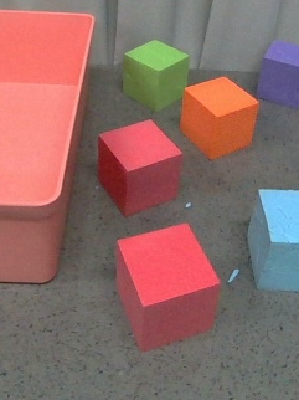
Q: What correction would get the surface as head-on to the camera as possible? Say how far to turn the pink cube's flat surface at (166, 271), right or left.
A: Turn it 5 degrees left
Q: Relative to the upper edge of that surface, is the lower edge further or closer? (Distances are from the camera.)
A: Closer
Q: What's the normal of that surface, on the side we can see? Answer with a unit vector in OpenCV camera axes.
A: x=0.05, y=-0.69, z=-0.72
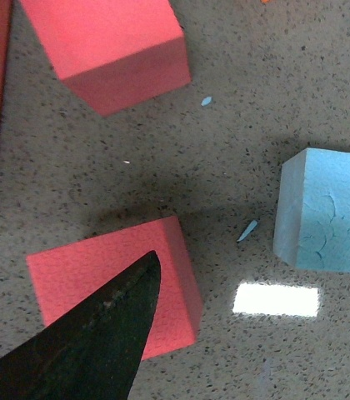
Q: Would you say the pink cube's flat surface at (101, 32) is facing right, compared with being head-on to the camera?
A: No
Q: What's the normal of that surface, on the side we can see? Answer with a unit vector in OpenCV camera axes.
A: x=-0.10, y=-0.03, z=-1.00
